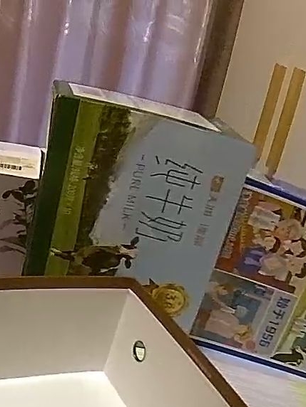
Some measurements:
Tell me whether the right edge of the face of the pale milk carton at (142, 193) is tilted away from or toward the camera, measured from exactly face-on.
away
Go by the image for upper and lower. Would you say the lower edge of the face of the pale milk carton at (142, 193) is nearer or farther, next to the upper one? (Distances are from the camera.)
farther
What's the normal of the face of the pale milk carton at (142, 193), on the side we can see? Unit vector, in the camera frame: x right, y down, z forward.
x=0.18, y=0.36, z=-0.92
